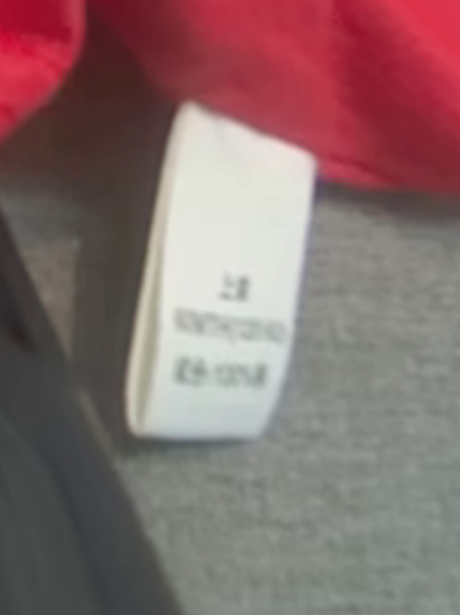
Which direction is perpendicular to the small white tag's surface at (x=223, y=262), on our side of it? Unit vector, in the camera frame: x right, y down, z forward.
(0.65, -0.14, -0.75)

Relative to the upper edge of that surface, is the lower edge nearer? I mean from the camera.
Yes.

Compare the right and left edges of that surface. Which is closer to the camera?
The left edge.

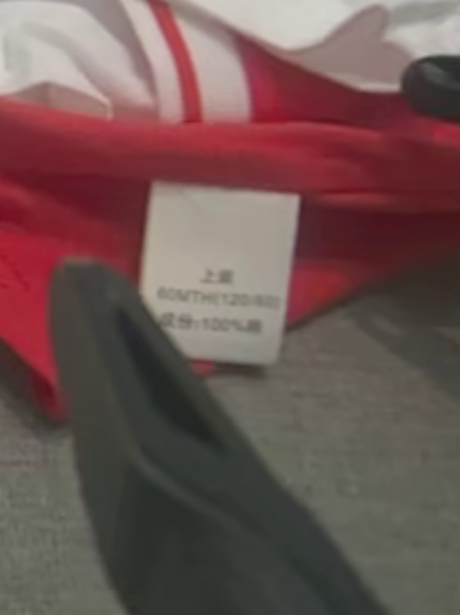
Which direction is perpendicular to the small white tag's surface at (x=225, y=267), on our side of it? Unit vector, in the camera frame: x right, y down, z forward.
(0.21, 0.13, -0.97)

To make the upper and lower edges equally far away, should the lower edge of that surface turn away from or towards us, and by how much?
Turn it 5 degrees towards us.

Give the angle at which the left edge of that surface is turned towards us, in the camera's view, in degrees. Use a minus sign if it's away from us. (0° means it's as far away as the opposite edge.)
12

